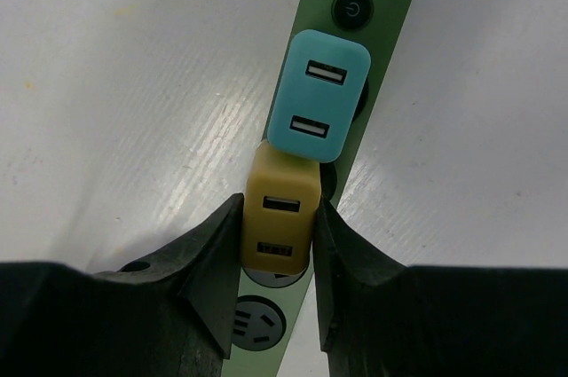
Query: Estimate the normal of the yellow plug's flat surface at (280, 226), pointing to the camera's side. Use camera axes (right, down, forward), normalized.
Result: [-0.04, 0.39, -0.92]
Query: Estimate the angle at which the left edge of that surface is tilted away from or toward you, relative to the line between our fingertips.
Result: Away from me by 1°.
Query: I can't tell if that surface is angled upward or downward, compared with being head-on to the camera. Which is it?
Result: Downward.
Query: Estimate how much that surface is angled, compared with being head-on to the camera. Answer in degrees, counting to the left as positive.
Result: 3
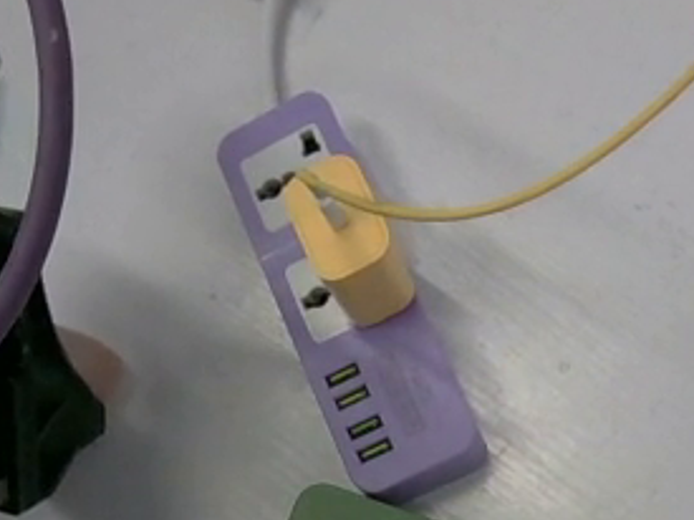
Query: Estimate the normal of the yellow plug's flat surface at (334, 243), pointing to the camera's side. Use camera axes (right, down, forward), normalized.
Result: [-0.27, -0.37, -0.89]
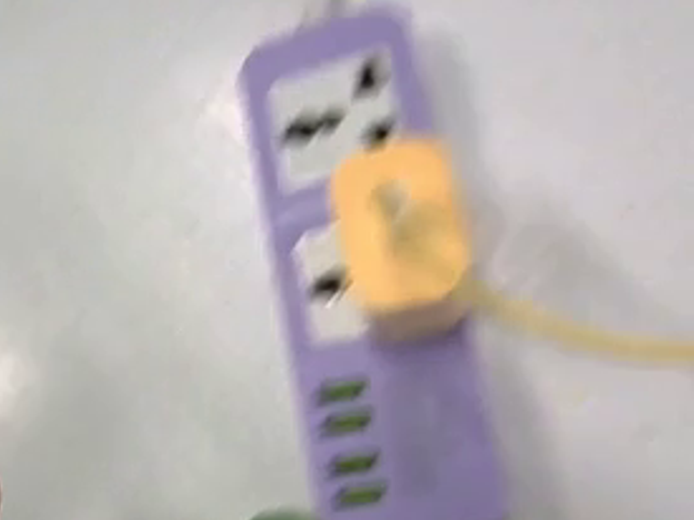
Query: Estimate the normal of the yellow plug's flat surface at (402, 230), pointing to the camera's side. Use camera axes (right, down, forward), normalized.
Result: [-0.13, -0.21, -0.97]
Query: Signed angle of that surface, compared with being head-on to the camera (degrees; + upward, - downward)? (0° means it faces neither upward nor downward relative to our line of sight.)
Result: 14
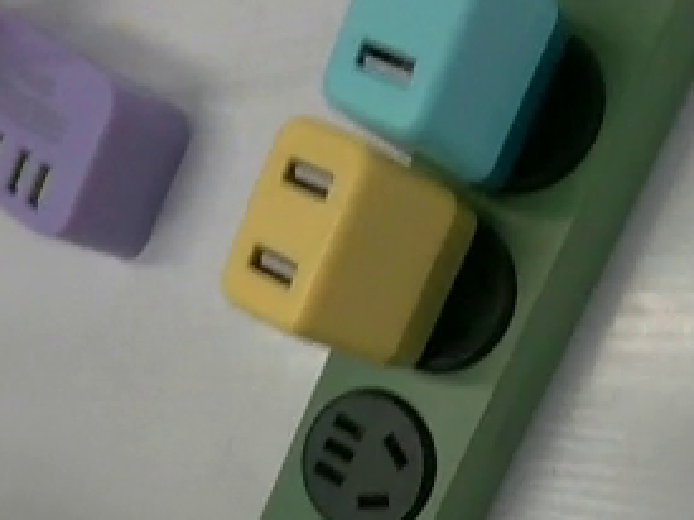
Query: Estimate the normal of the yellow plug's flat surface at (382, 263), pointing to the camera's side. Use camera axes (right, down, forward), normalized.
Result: [0.64, 0.30, -0.70]
